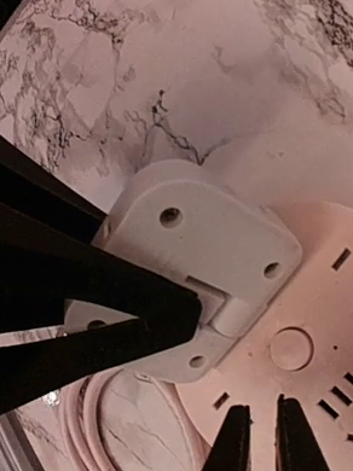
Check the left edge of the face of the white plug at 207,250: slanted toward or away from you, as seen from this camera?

toward

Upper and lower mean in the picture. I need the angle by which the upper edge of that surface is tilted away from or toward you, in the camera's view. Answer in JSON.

{"direction": "toward", "degrees": 32}

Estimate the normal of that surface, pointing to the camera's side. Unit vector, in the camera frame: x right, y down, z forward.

[0.19, 0.48, -0.86]

